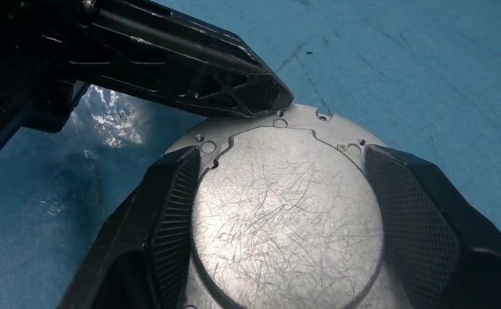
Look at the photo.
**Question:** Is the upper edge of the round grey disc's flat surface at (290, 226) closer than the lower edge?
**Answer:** nope

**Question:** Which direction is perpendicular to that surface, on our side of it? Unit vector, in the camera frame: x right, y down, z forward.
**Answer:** x=0.03, y=-0.51, z=-0.86

